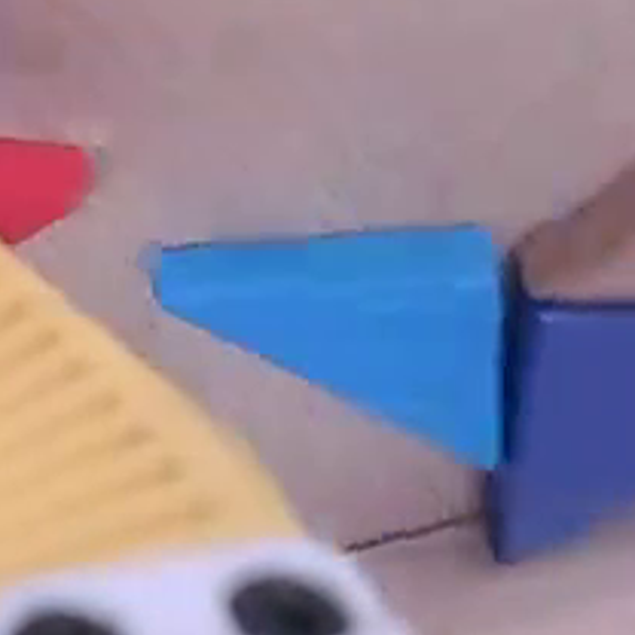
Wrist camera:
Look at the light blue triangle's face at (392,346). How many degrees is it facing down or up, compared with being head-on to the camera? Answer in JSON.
{"direction": "down", "degrees": 54}
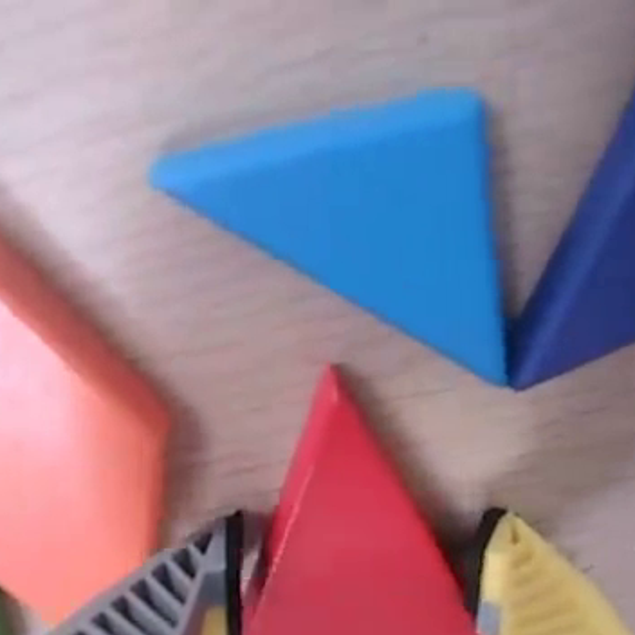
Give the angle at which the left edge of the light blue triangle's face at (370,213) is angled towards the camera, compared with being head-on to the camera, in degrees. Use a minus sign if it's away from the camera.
8
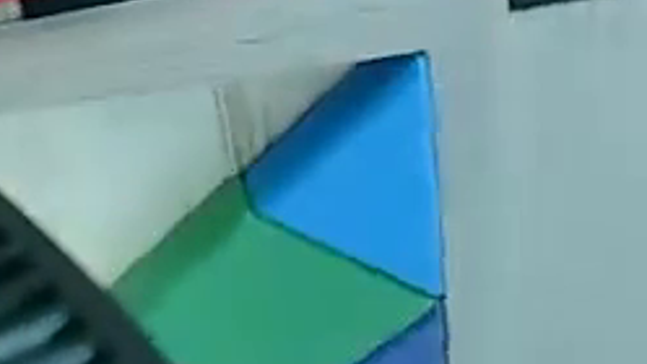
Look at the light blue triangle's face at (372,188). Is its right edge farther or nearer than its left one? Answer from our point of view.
farther
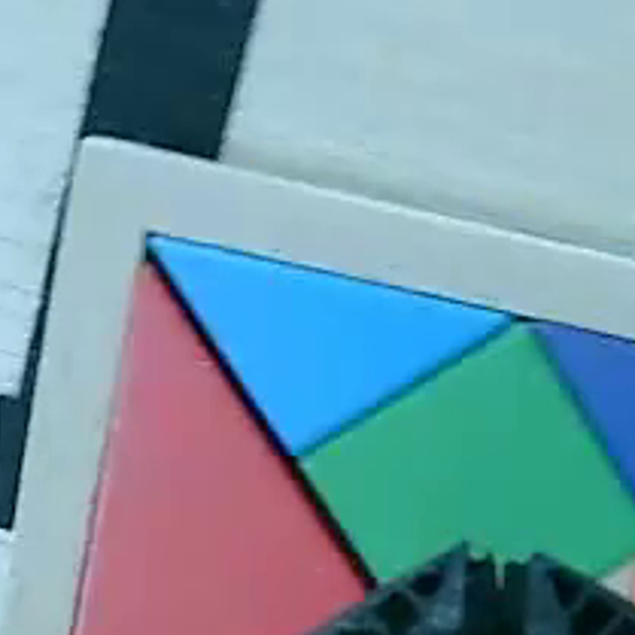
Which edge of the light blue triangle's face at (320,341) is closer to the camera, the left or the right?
right
